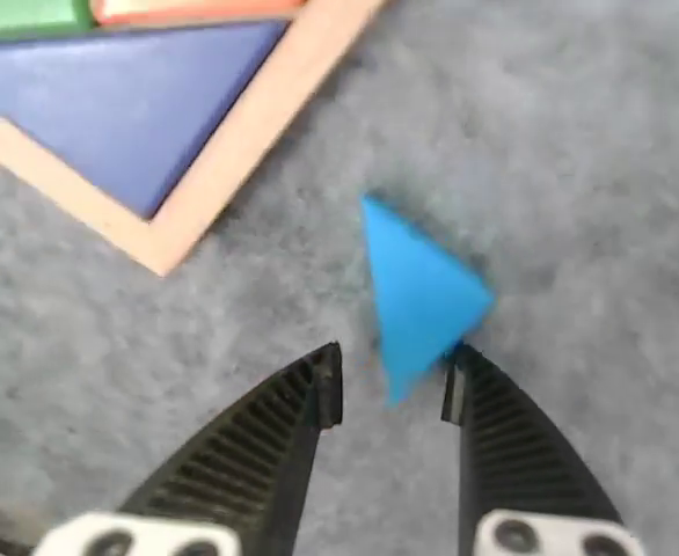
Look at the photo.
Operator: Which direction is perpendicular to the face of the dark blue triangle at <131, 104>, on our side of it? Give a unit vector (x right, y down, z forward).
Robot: (-0.13, 0.49, -0.86)
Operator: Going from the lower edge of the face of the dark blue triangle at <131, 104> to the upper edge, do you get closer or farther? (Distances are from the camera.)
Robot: Closer.
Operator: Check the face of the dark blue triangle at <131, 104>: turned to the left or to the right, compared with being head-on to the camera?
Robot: To the left.
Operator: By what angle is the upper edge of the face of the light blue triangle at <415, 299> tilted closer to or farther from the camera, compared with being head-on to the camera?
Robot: 23 deg closer to the camera.
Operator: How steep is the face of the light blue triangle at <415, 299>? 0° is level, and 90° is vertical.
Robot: 5 deg.
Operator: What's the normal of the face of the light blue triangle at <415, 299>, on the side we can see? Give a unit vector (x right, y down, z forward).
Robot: (-0.15, 0.35, -0.93)
